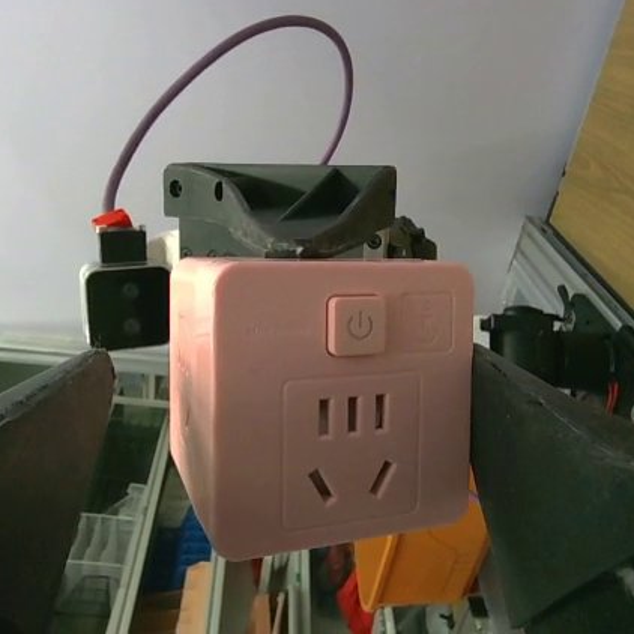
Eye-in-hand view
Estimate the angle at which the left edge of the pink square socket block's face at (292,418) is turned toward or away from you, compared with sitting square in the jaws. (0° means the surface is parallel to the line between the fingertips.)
19 degrees toward
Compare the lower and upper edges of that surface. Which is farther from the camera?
lower
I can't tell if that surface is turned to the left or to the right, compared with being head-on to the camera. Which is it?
right
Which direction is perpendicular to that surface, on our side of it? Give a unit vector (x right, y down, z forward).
[0.34, 0.10, -0.94]
